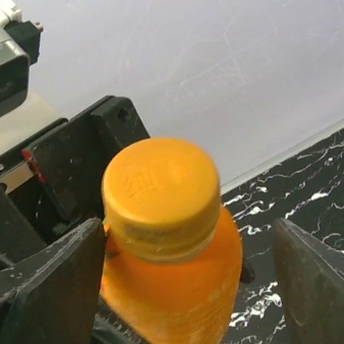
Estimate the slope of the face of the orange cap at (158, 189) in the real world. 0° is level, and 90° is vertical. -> 22 degrees
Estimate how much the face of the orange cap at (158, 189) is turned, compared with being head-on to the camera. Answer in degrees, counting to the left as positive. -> 7
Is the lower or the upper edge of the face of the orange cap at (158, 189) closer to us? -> the lower edge
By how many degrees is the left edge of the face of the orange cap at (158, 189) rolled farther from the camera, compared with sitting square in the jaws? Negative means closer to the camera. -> 1
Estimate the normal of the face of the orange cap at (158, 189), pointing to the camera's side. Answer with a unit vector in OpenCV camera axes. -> x=-0.07, y=-0.61, z=-0.79
